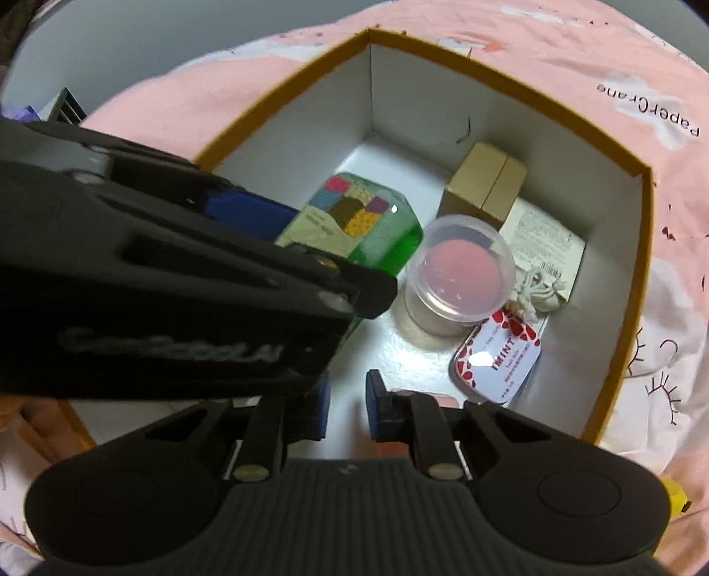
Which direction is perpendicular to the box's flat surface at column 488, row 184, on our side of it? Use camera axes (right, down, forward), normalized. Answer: (-0.07, -0.31, -0.95)
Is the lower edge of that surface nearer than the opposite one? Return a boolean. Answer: True
